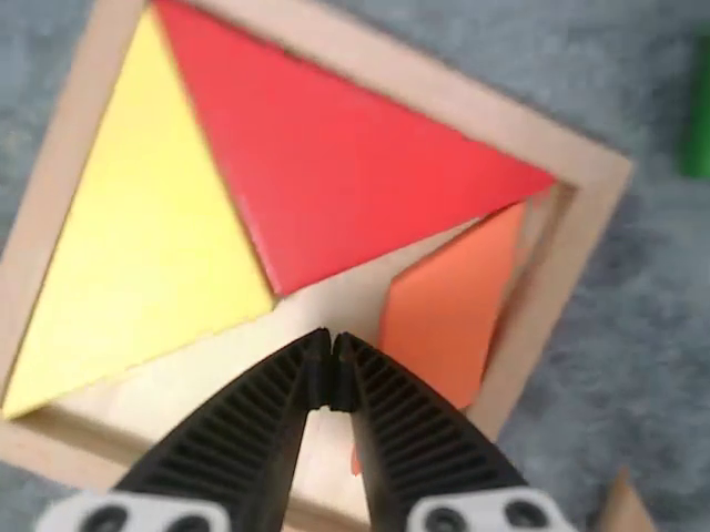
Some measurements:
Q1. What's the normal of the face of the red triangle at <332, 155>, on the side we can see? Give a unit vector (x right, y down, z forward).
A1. (0.02, 0.16, -0.99)

